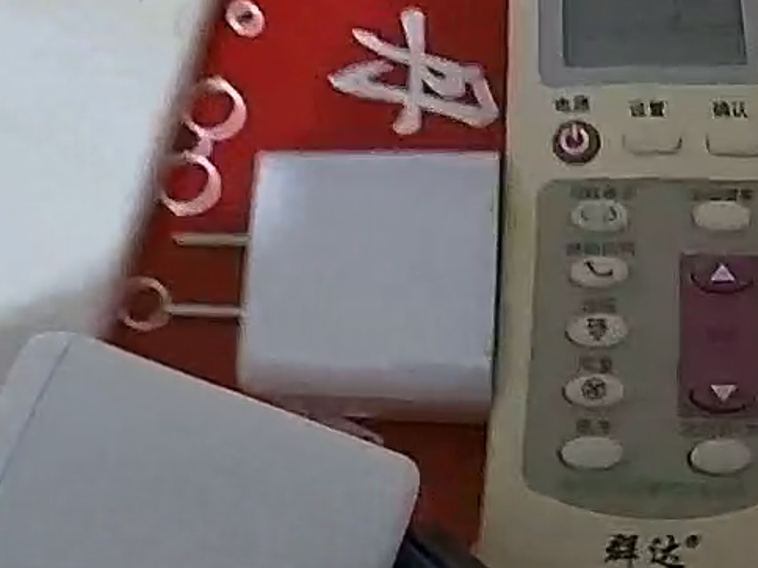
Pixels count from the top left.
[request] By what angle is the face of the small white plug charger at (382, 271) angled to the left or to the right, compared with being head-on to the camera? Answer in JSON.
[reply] {"direction": "left", "degrees": 3}
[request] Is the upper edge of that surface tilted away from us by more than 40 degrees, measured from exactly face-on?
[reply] nope
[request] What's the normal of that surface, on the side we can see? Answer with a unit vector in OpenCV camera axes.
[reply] (-0.04, -0.36, -0.93)
